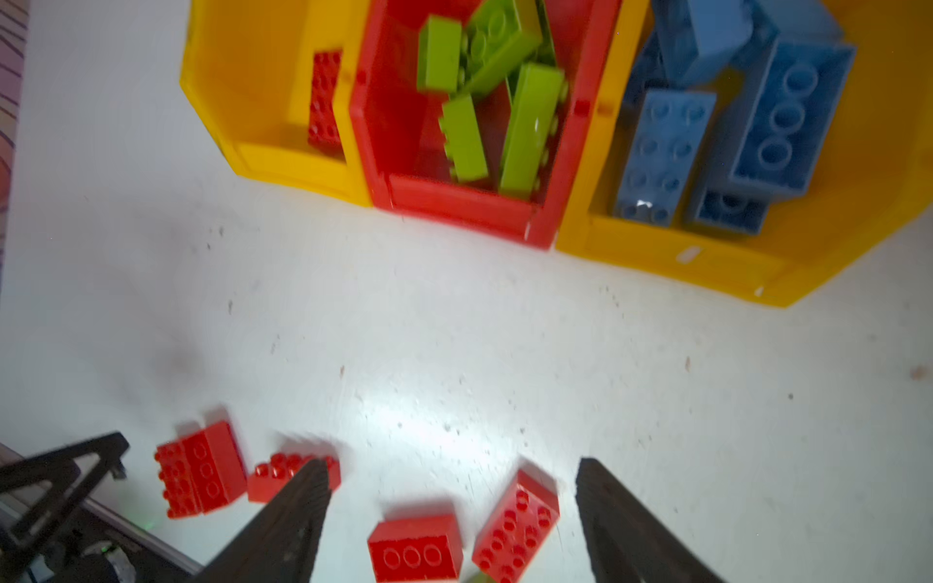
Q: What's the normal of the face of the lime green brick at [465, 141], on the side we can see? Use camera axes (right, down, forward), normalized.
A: (-0.22, 0.05, -0.97)
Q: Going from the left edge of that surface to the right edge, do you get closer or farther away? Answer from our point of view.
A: closer
